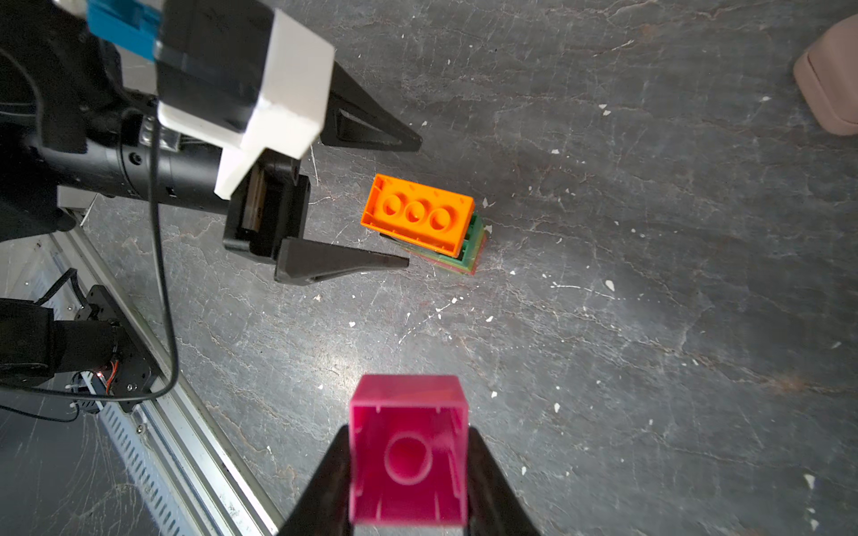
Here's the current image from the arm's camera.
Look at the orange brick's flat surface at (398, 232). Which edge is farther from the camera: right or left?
the left edge
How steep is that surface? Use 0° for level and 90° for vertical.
5°
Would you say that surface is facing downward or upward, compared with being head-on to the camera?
upward
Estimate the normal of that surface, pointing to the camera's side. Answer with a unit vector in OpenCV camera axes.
(-0.24, -0.08, -0.97)
